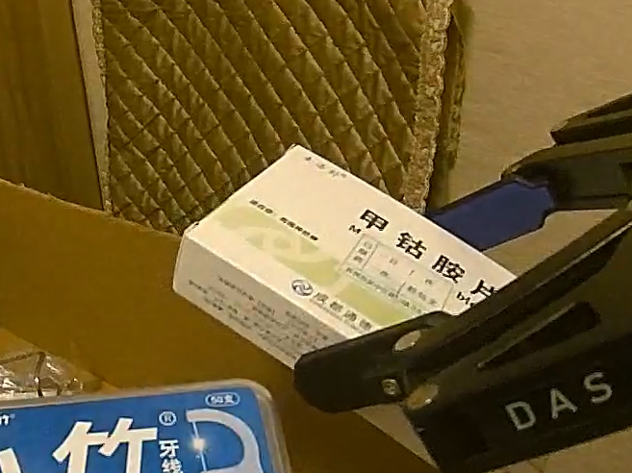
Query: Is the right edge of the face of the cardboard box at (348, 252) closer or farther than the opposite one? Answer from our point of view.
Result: farther
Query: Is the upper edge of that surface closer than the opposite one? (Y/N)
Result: N
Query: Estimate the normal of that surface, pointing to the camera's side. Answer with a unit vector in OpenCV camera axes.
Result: [0.29, -0.73, -0.61]
